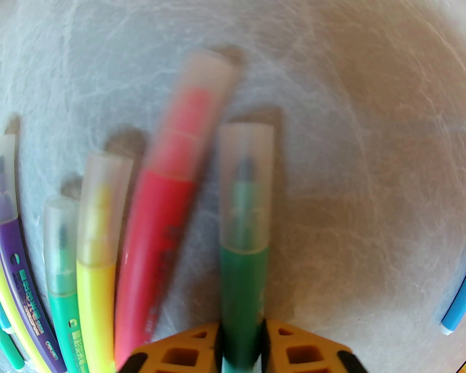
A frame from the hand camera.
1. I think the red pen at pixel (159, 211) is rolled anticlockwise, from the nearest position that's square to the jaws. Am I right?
nope
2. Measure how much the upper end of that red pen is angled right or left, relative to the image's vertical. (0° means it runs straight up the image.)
right by 15°
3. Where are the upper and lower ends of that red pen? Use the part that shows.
(215, 53) and (128, 372)
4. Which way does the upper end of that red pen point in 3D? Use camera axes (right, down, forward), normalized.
x=0.31, y=-0.95, z=-0.01
